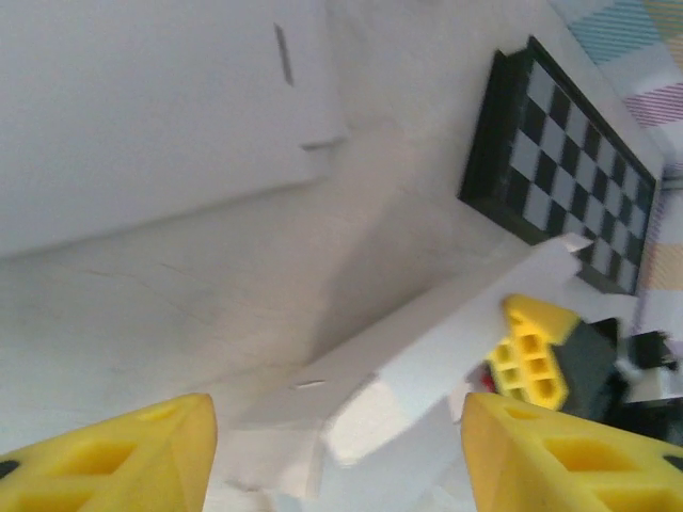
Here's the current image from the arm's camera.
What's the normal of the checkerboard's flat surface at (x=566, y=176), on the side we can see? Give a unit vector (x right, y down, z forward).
(0.57, 0.03, -0.82)
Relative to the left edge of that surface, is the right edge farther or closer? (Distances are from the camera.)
farther
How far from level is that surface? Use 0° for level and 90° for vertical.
0 degrees
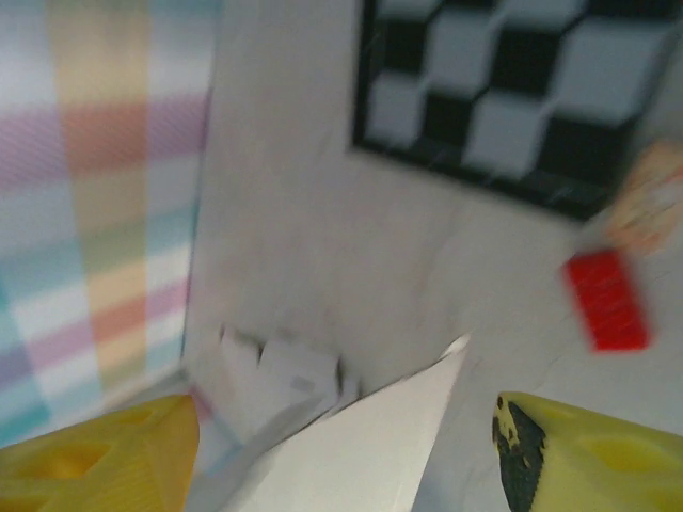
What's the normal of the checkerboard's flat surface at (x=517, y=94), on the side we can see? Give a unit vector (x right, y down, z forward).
(-0.66, 0.34, -0.66)
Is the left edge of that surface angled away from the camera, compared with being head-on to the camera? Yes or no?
yes
